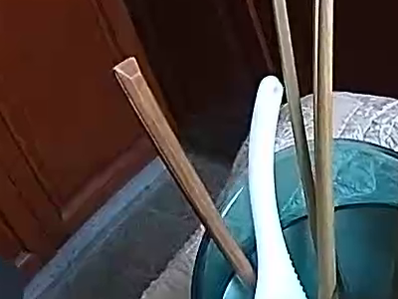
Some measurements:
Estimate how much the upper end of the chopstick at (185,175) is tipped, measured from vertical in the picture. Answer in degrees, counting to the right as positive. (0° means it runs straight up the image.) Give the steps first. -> Ends: upper (122,61); lower (253,287)
Result: -30
